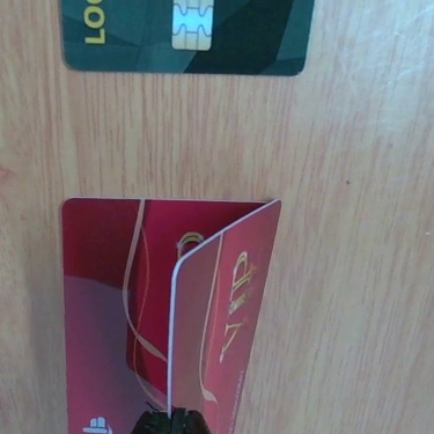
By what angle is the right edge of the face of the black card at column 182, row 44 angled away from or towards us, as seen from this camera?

away by 11 degrees

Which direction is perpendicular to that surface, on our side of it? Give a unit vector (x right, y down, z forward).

x=0.26, y=0.35, z=-0.90

